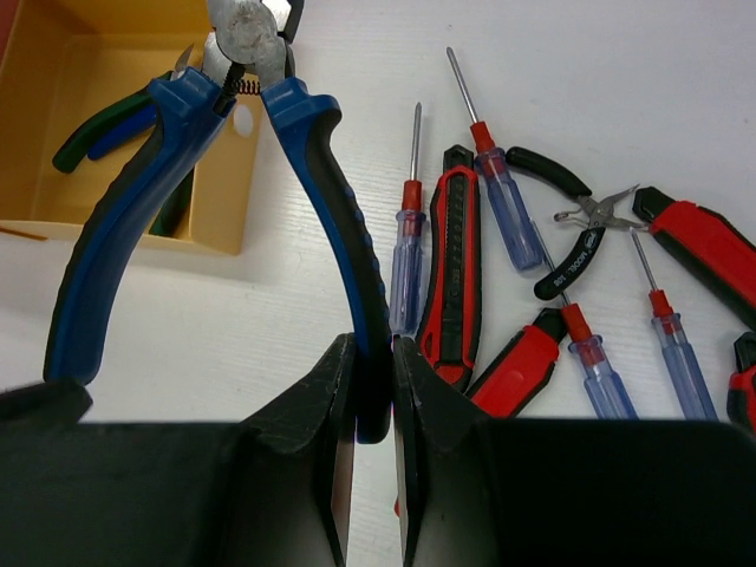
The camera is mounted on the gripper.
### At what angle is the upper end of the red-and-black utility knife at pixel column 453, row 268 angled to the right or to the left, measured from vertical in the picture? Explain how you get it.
Ends: upper column 459, row 145; lower column 447, row 389
Result: To the right by 3 deg

